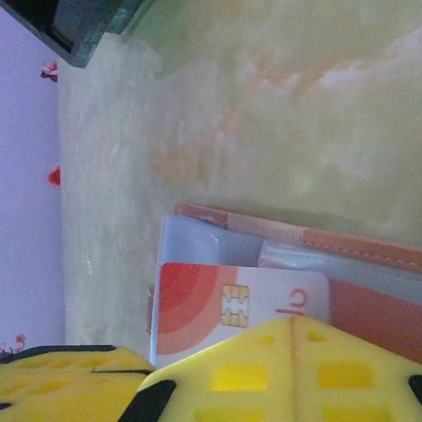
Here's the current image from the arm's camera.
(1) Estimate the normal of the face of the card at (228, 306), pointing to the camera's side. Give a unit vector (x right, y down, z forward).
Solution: (-0.53, -0.03, -0.85)
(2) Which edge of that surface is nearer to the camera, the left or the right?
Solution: Right.
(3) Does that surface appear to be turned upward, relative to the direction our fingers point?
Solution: Yes.
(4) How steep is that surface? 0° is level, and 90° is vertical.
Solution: 31 degrees.
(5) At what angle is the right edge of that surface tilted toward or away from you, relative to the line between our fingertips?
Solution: 20 degrees toward.
